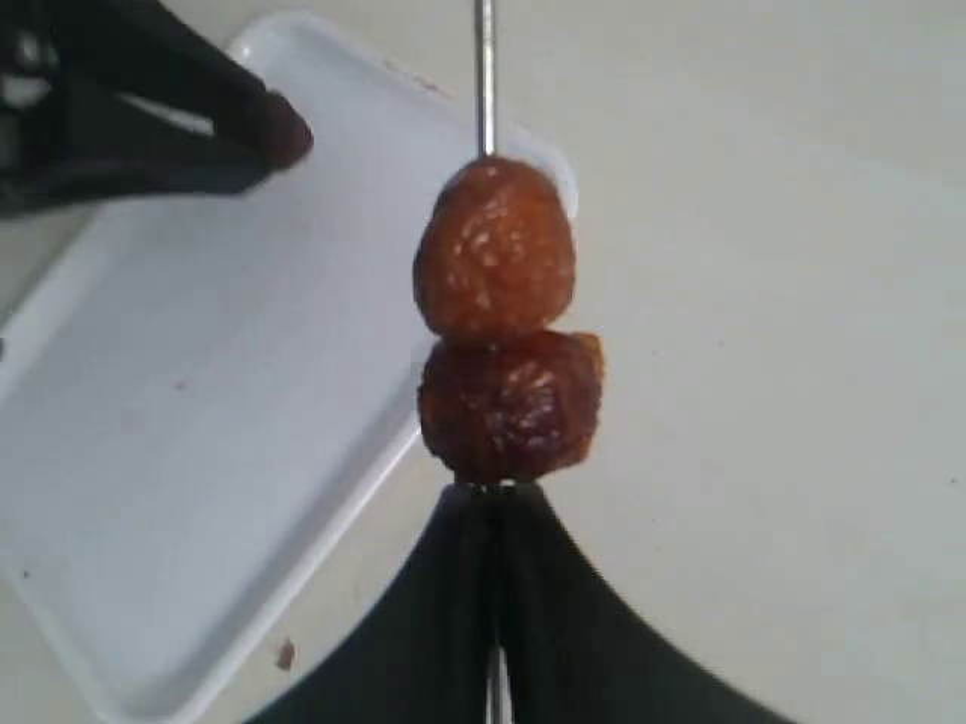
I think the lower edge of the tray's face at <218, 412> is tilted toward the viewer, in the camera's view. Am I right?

yep

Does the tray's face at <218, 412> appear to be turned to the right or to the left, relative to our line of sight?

left

